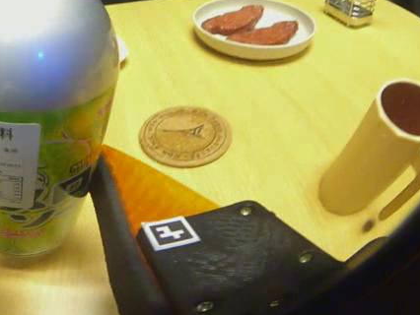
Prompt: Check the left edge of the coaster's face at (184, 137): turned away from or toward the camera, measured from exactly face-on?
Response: Toward

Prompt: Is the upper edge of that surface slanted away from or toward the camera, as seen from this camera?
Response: Away

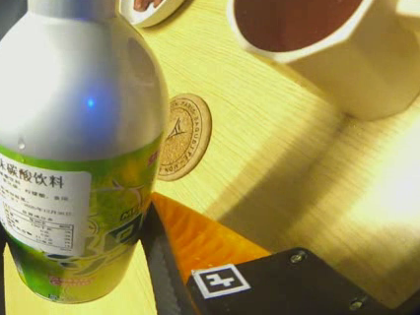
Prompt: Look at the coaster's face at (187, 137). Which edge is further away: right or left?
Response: Left

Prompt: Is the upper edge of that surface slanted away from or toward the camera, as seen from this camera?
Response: Away

